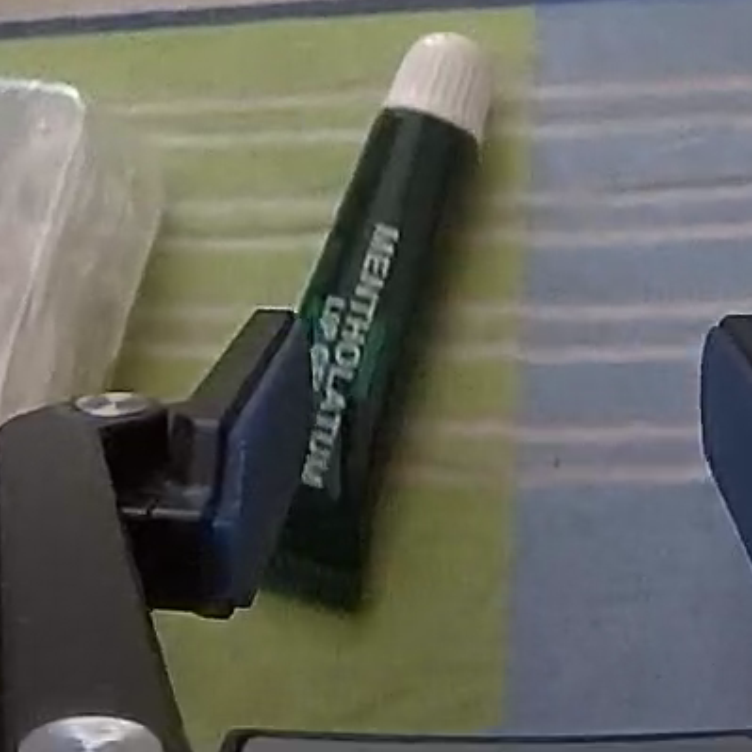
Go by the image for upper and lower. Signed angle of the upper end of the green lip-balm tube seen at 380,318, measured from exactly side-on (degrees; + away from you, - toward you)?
13
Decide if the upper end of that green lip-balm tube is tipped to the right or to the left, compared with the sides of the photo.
Right
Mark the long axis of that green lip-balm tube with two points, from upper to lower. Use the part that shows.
450,32 and 311,604
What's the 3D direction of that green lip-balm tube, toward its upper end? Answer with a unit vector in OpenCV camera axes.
x=0.23, y=-0.96, z=0.18
